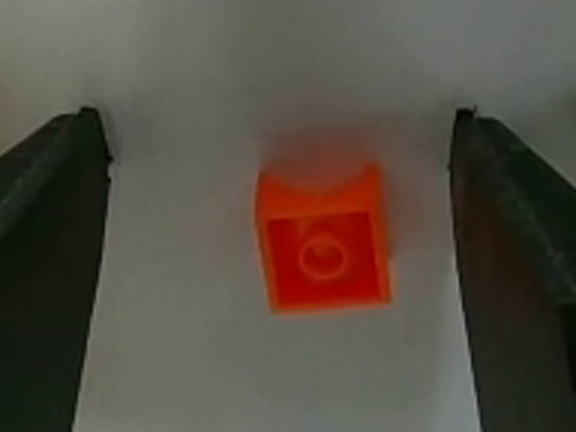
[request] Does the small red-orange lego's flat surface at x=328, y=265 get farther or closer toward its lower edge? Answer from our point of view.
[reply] farther
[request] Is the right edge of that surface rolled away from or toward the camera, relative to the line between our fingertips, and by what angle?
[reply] 6 degrees toward
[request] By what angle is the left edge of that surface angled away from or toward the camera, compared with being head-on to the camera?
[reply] 6 degrees away
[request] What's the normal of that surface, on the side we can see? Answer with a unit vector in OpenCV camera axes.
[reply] [-0.13, 0.38, -0.92]
